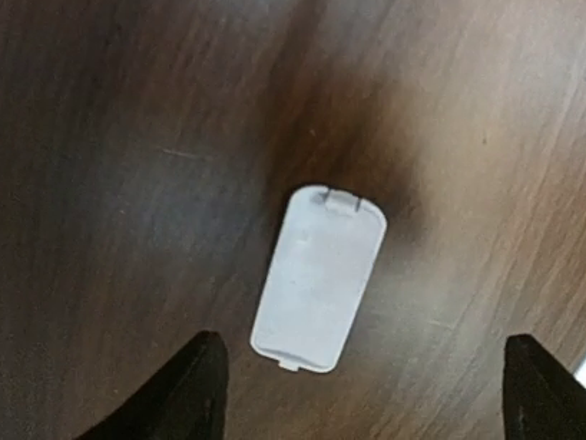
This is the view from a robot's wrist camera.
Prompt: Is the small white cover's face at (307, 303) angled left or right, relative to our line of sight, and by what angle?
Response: 3 degrees left

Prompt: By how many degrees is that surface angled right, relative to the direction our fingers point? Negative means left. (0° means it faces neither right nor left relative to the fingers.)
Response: 4

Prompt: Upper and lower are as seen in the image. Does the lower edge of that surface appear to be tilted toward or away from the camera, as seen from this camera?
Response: away

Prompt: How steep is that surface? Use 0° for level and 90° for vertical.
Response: 2 degrees

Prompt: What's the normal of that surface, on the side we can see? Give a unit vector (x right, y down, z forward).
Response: [-0.07, 0.40, -0.91]

